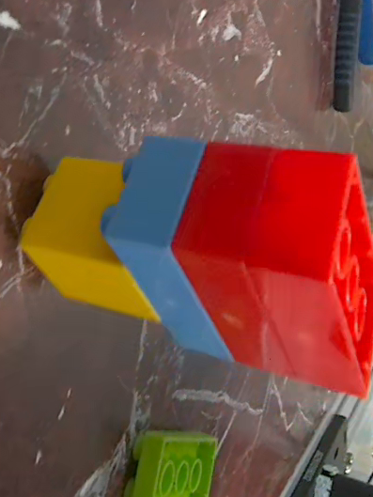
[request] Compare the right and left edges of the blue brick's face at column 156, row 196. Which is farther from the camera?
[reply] Left
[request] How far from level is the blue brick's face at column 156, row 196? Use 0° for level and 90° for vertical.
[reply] 88°
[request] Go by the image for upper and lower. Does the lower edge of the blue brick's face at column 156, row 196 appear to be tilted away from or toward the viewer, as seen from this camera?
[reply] Toward
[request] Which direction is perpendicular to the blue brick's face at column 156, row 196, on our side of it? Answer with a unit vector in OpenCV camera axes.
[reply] [-0.34, -0.46, -0.82]
